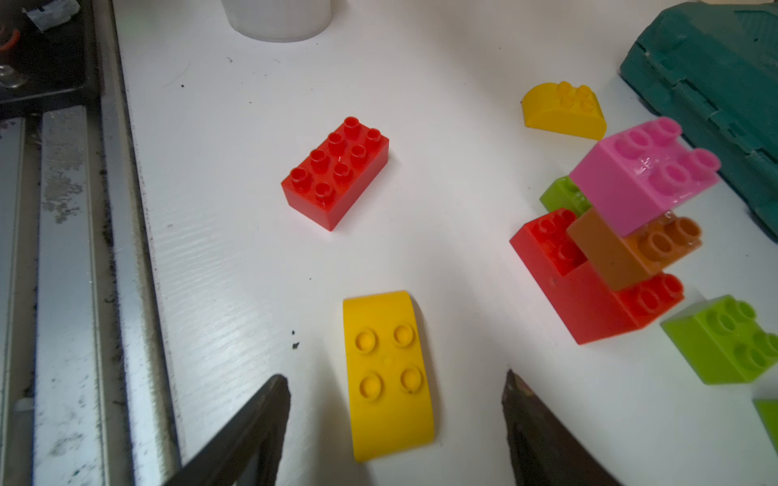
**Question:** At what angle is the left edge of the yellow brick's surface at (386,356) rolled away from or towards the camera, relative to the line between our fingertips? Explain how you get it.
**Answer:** Normal (right, down, forward): (0.09, -0.45, -0.89)
Line between the fingertips: (1.00, 0.01, -0.03)
Result: Towards the camera by 6 degrees.

